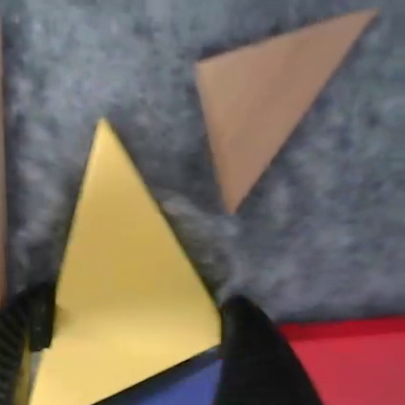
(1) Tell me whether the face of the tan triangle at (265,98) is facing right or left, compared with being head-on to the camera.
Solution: right
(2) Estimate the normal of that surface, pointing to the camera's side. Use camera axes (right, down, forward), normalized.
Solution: x=0.17, y=0.32, z=-0.93
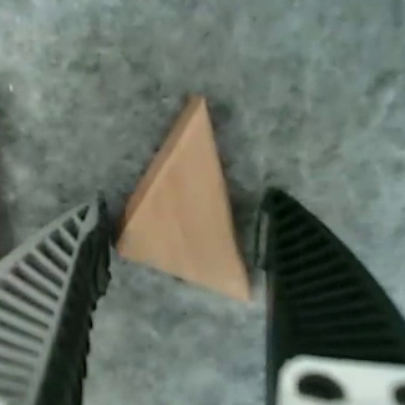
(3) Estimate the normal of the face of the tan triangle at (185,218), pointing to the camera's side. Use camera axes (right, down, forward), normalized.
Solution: x=0.18, y=0.48, z=-0.86
